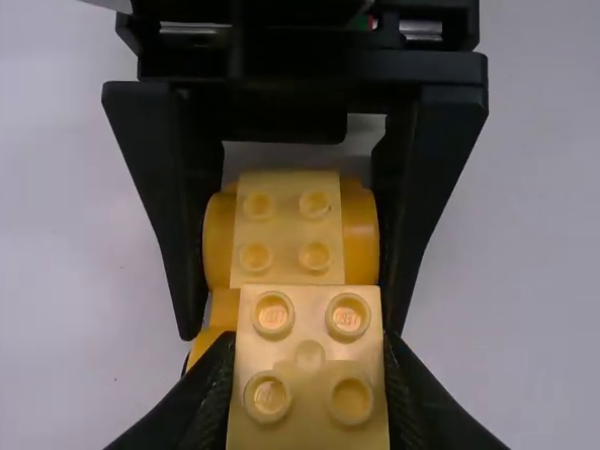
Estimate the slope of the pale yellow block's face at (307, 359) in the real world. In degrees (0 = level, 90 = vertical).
2°
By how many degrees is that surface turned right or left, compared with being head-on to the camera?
2° left
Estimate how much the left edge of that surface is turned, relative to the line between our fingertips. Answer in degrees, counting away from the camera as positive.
2
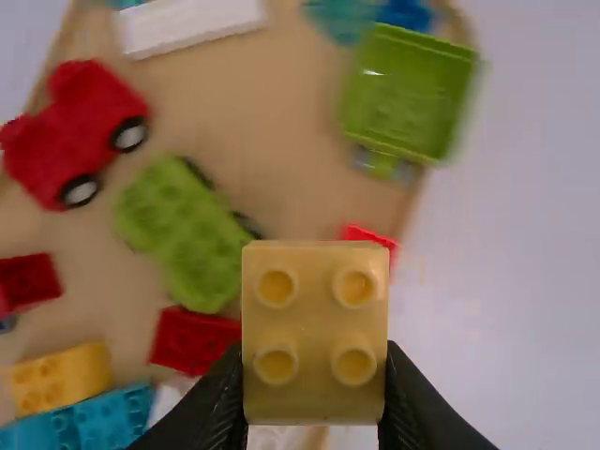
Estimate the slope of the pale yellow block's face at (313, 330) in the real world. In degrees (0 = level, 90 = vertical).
5°
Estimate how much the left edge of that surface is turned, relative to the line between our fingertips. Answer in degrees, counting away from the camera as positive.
1
